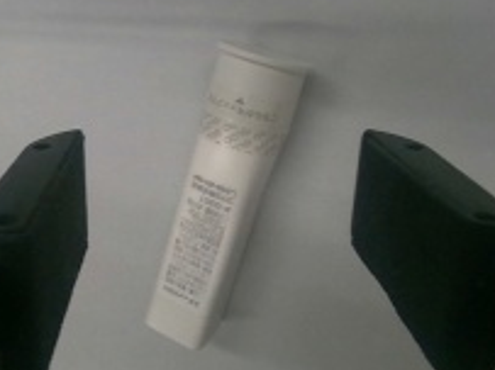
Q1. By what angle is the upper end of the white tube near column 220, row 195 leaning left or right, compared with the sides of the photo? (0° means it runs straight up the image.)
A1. 17° right.

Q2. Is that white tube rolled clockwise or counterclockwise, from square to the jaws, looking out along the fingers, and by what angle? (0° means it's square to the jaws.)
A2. 13° clockwise.

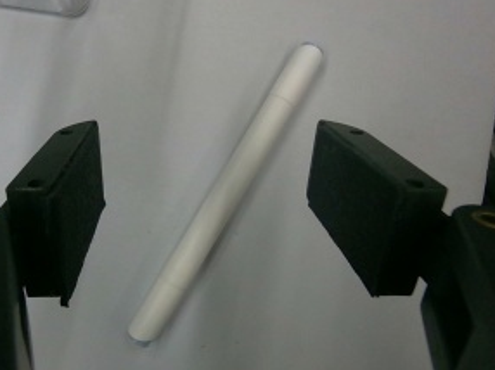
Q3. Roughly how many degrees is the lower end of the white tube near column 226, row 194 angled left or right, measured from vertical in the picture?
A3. 31° left.

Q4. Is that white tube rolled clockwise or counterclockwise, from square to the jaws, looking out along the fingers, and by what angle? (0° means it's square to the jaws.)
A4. 31° clockwise.

